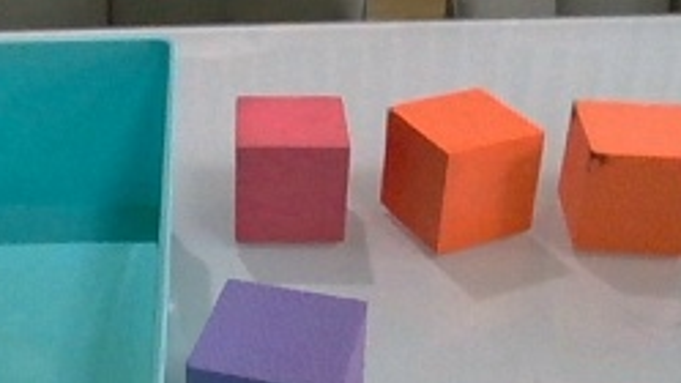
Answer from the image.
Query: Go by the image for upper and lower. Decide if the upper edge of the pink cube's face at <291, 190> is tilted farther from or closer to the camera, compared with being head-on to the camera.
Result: closer
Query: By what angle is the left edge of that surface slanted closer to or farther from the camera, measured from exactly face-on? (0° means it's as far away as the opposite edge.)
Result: closer by 3°
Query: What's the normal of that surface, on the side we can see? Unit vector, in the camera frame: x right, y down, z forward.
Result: (0.08, 0.53, -0.84)
